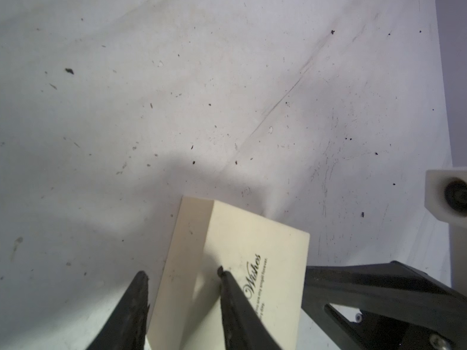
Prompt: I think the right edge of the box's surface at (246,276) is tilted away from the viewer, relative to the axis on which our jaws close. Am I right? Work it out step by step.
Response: Normal (right, down, forward): [0.66, -0.06, -0.75]
Line between the fingertips: [0.97, -0.01, 0.23]
Result: Yes.

